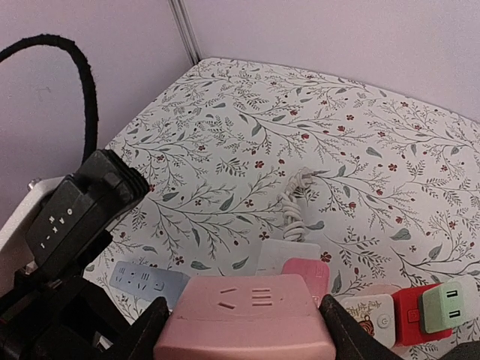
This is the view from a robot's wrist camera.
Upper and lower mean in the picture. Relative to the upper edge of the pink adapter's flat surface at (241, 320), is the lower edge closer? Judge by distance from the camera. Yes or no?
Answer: yes
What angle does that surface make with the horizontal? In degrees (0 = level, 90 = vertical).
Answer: 51°
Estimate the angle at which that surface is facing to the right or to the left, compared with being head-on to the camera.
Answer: 3° left
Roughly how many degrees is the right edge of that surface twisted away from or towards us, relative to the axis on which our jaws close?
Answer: 1° towards
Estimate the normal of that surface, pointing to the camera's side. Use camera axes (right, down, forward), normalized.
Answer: x=-0.03, y=-1.00, z=-0.04
